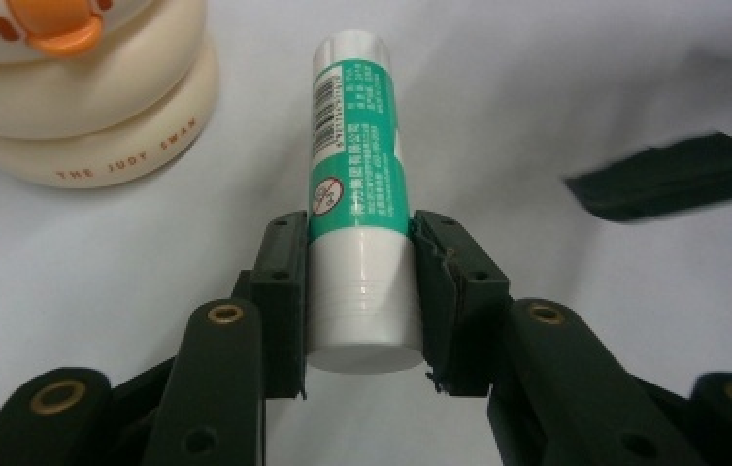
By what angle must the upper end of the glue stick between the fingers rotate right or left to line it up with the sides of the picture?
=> Turn it 2 degrees right.
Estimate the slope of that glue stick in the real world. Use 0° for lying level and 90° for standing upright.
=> 5 degrees.
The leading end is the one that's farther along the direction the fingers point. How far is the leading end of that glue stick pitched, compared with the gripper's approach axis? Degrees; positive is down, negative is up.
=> -45
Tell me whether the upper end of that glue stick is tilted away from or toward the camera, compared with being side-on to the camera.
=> Away from the camera.
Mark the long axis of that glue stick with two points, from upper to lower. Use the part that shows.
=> <352, 31> and <362, 373>
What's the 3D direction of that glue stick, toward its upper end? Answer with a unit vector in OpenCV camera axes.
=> [-0.03, -0.89, 0.46]
